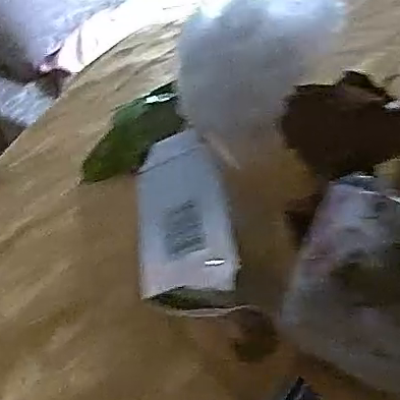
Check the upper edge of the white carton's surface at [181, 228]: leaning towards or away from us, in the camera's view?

Away.

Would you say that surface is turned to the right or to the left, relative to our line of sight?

Left.

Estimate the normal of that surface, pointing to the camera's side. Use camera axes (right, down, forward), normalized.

x=-0.40, y=-0.77, z=-0.50

